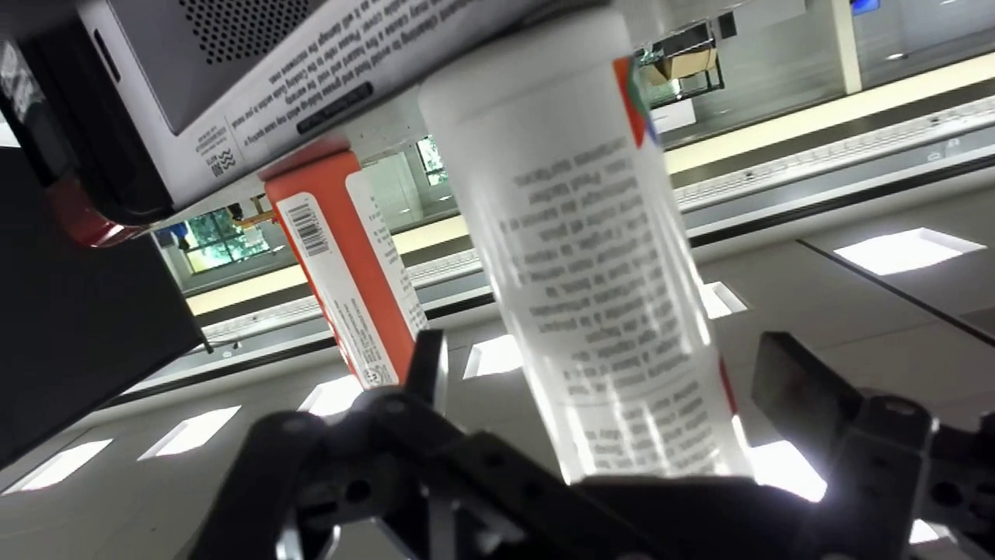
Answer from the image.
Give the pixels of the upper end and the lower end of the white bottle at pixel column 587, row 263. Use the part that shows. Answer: column 513, row 34 and column 662, row 495
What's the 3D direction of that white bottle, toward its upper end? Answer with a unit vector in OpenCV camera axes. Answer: (-0.33, -0.93, -0.18)
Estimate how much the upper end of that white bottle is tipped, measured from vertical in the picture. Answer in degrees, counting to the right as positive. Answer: -18
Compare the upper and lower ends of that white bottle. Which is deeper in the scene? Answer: The lower end
